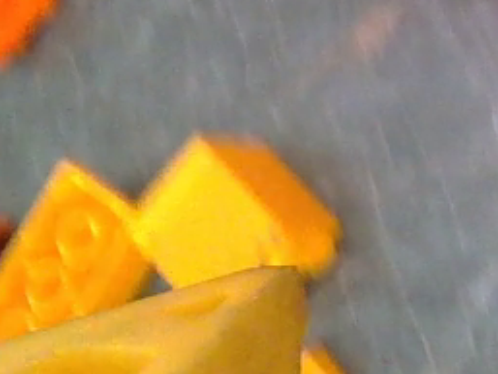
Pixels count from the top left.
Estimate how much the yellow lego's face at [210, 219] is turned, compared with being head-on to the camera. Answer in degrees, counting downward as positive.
0

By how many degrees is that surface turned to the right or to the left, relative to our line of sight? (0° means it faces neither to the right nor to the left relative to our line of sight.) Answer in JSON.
{"direction": "left", "degrees": 36}

